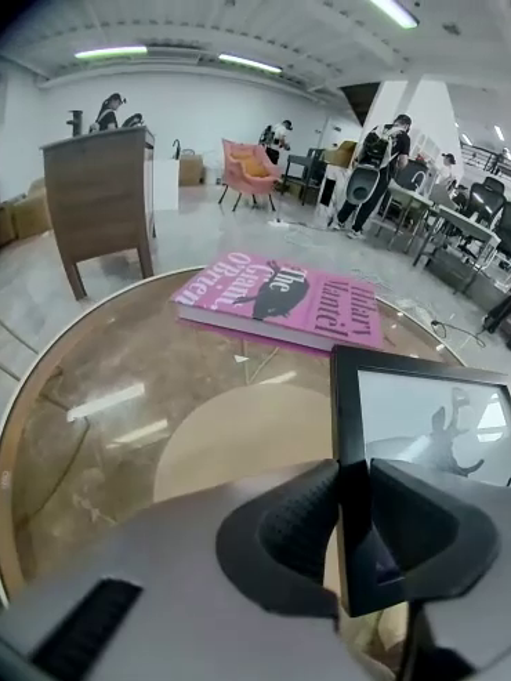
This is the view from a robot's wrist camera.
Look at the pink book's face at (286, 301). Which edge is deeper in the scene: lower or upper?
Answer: upper
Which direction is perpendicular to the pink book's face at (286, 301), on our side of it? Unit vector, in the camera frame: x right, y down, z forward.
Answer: (0.02, -0.71, -0.70)
